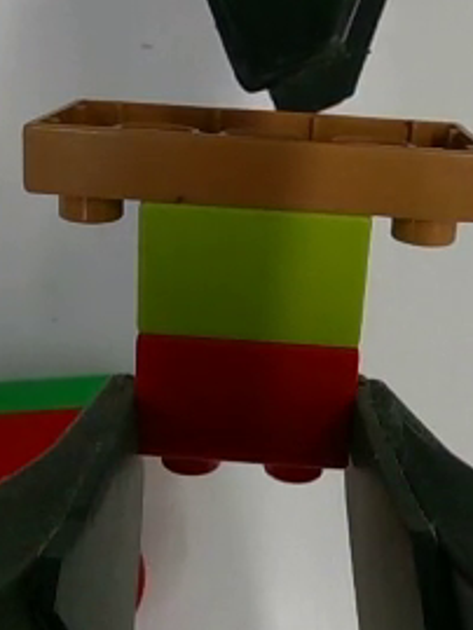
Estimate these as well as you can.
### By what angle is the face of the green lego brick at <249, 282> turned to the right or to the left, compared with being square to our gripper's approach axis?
To the left by 3 degrees

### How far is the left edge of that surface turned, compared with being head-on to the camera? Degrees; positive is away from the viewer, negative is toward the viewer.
3

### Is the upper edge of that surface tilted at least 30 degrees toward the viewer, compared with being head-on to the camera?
No

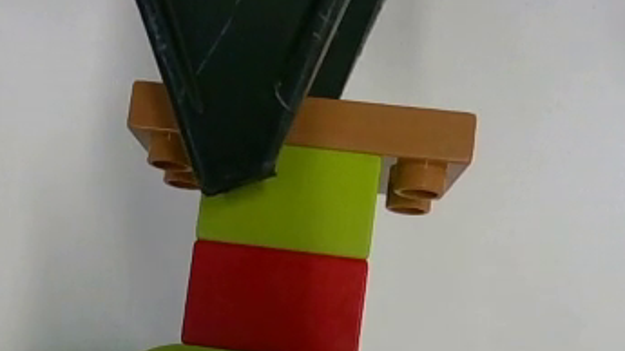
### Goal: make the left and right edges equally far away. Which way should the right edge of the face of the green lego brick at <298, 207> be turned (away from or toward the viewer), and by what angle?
0 degrees

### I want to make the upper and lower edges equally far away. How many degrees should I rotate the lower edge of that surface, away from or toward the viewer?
Turn it away from the viewer by 13 degrees

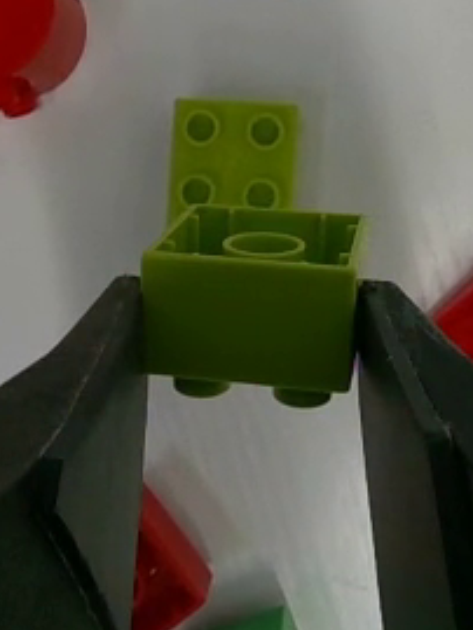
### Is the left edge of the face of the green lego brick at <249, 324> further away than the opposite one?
Yes

